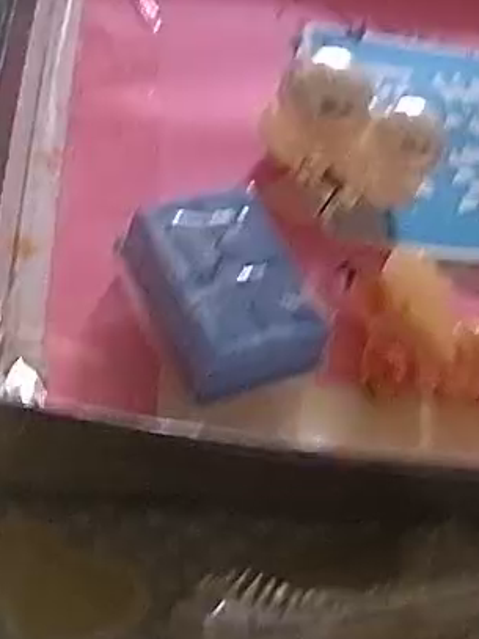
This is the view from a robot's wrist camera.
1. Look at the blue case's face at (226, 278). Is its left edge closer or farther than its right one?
closer
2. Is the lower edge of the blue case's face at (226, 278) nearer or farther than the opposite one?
nearer
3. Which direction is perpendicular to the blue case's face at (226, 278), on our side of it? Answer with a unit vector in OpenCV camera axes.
(0.23, -0.50, -0.84)
